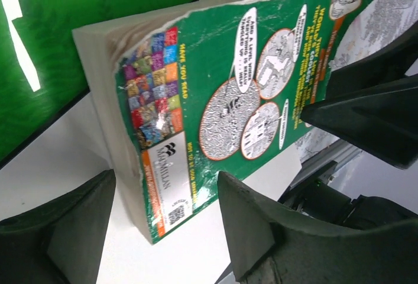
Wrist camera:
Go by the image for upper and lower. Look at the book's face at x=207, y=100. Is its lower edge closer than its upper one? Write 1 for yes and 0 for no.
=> 0
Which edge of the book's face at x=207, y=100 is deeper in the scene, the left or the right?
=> right
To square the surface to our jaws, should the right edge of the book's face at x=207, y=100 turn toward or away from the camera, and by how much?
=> turn it toward the camera by 38 degrees
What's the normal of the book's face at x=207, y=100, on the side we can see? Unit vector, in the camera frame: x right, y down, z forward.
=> x=0.71, y=0.39, z=-0.59
